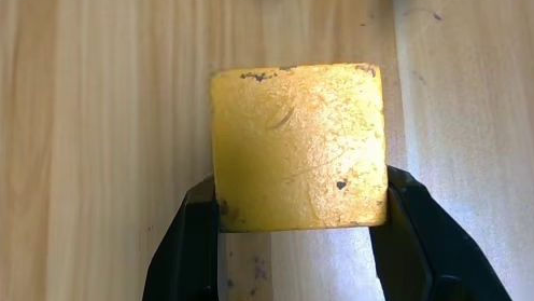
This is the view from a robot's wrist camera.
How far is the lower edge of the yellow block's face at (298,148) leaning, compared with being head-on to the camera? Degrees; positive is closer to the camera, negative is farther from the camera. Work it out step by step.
Normal (right, down, forward): (0.00, -0.05, -1.00)
Result: 3
